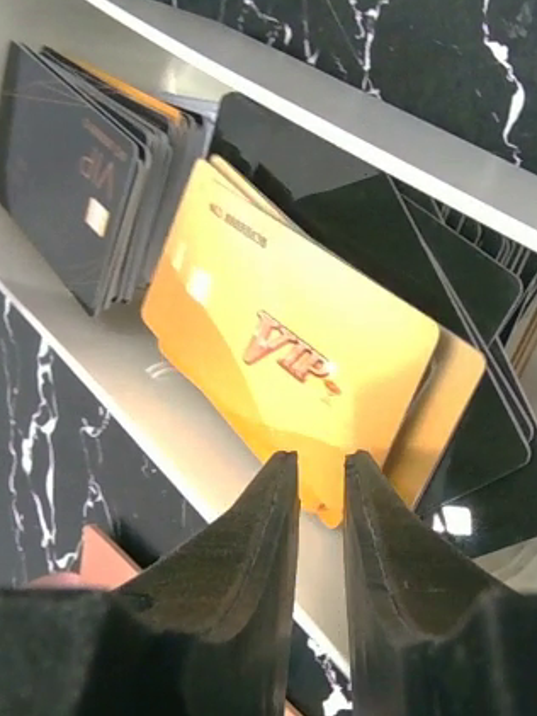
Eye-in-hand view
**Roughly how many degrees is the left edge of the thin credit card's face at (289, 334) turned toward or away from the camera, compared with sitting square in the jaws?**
away from the camera by 44 degrees

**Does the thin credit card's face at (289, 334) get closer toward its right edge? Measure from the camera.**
yes

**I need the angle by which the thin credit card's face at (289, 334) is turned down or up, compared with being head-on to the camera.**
down by 2 degrees

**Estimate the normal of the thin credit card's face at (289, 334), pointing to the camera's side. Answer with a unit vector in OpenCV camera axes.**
x=-0.74, y=0.05, z=-0.68

